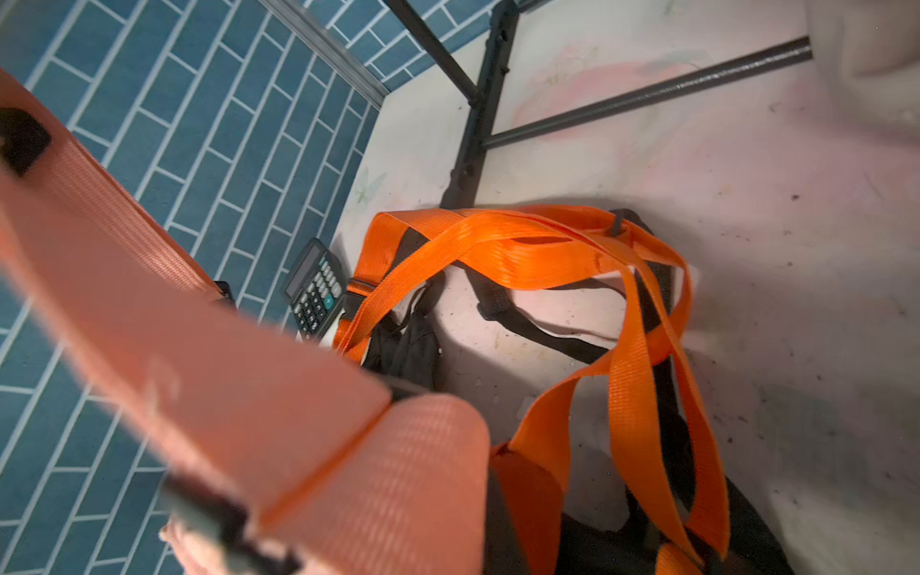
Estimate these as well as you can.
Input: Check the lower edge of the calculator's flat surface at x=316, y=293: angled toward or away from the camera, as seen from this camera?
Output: Toward
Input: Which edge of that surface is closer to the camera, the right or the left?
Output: Right
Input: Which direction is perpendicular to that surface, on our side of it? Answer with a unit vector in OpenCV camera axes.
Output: (-0.56, -0.28, -0.78)
